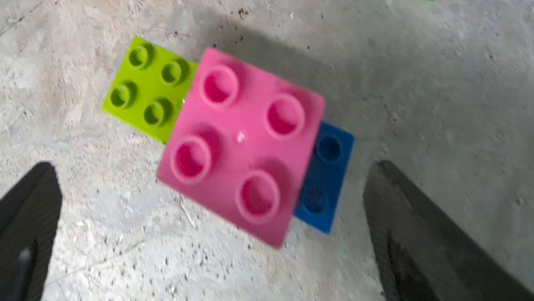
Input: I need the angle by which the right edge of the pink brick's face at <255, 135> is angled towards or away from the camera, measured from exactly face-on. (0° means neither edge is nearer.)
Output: towards the camera by 4°
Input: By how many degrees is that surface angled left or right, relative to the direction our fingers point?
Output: left by 14°
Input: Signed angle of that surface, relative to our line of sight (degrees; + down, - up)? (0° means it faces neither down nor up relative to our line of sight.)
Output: 7
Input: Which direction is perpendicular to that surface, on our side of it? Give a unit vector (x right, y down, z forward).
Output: x=-0.04, y=0.15, z=-0.99
